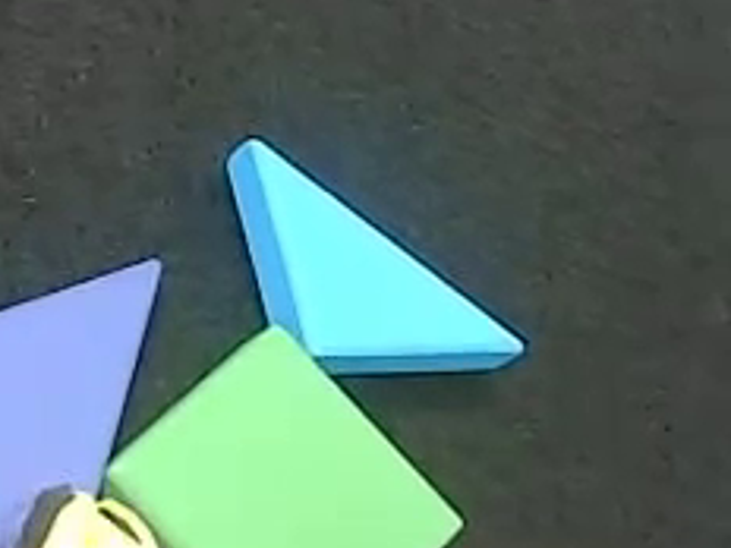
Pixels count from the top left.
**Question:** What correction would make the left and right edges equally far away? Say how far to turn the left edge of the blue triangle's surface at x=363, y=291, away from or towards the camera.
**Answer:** Turn it 34° away from the camera

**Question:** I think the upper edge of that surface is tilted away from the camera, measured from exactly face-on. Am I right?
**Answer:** Yes

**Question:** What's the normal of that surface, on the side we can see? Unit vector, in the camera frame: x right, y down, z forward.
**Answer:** [0.52, -0.40, -0.75]

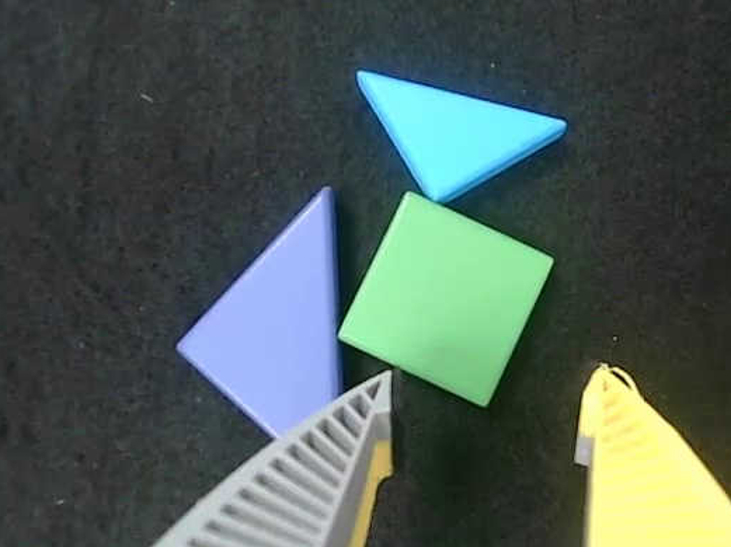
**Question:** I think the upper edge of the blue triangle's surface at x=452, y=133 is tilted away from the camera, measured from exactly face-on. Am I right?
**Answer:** Yes

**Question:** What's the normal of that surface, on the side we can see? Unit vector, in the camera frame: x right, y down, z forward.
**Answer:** [-0.12, -0.10, -0.99]

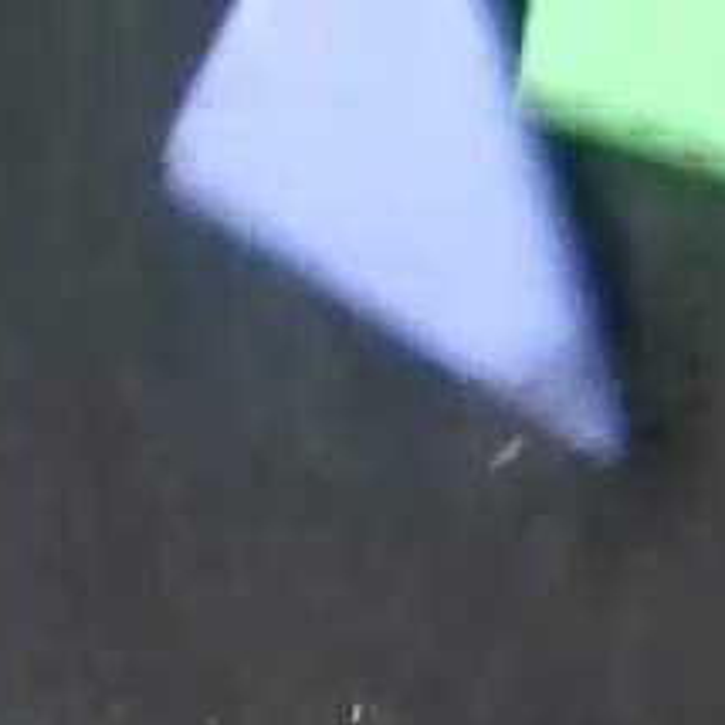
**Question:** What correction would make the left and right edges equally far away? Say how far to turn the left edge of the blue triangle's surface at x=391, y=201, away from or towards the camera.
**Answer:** Turn it 20° towards the camera

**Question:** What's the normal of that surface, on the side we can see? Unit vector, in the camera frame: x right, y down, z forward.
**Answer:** [-0.36, 0.05, -0.93]

